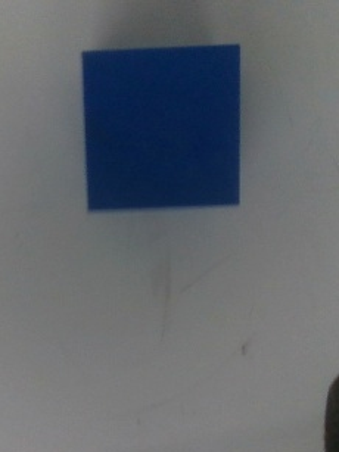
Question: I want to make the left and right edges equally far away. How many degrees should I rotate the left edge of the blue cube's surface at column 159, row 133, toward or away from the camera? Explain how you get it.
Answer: Normal (right, down, forward): x=0.09, y=0.06, z=-0.99
Result: turn it away from the camera by 4 degrees

